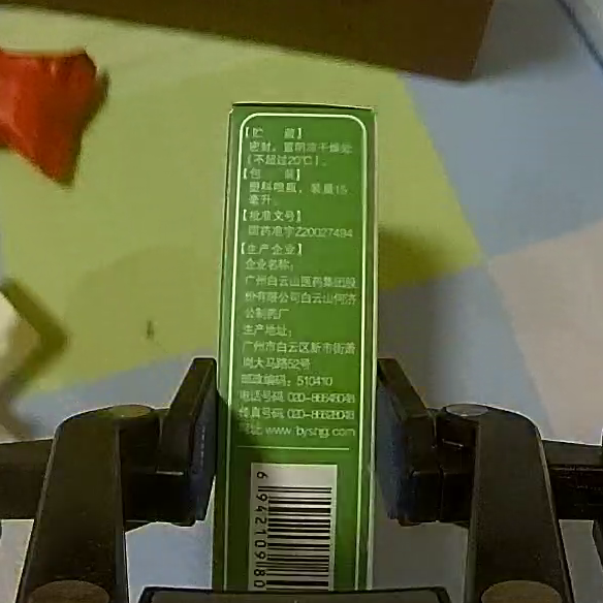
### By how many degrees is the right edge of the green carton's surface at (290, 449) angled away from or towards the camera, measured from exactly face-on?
0 degrees

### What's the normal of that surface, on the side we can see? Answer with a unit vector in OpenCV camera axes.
[0.01, -0.14, -0.99]

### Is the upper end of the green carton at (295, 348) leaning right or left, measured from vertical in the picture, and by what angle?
right by 2 degrees

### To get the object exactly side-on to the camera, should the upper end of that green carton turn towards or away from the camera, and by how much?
turn it towards the camera by 8 degrees

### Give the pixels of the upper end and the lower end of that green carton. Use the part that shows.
(301, 103) and (288, 592)

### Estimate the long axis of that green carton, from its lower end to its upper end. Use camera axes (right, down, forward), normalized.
[0.02, -0.98, 0.18]

